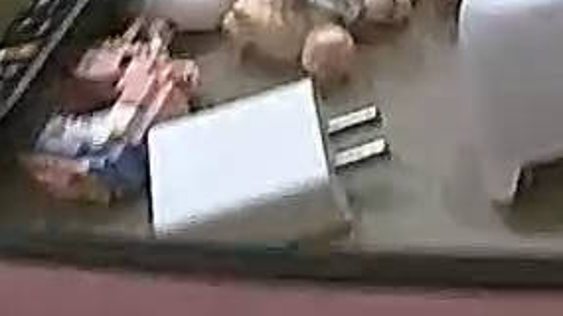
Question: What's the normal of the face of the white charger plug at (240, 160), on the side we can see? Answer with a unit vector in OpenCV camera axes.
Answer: x=-0.31, y=-0.59, z=-0.75

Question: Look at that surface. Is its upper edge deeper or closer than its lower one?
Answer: Deeper.

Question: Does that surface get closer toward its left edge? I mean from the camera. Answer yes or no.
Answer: No.

